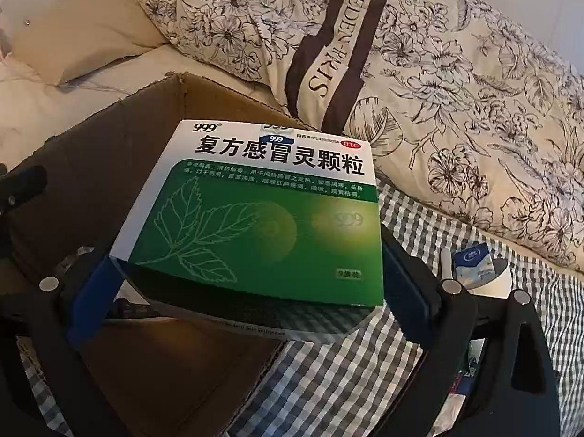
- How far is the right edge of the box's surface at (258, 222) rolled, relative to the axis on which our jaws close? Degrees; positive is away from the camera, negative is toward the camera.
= -2
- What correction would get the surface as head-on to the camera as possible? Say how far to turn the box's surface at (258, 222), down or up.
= turn it 28 degrees down
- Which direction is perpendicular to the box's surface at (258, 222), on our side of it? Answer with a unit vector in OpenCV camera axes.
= [0.09, -0.49, -0.87]
